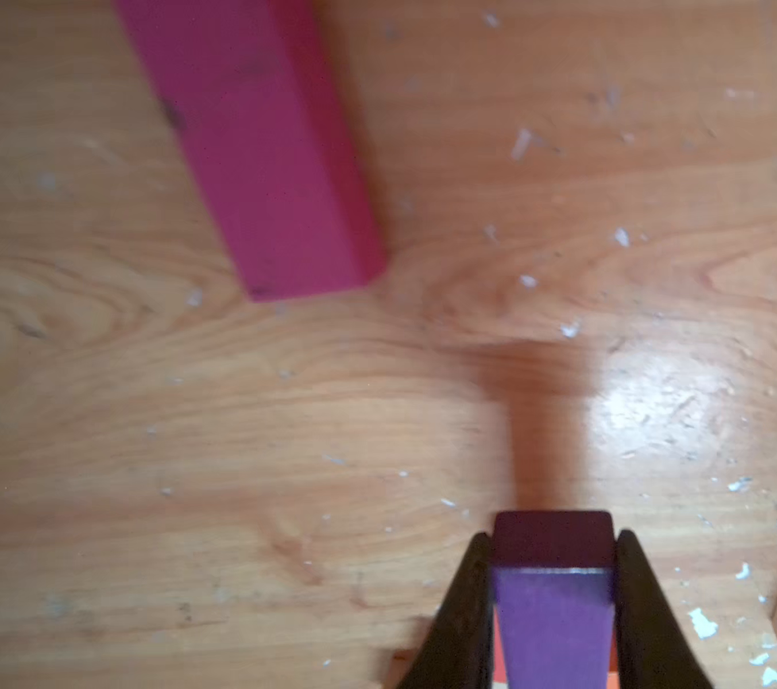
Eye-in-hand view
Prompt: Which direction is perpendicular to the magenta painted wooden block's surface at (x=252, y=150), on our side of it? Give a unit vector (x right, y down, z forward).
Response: [-0.38, 0.39, -0.84]

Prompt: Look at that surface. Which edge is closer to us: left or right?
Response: The right edge.

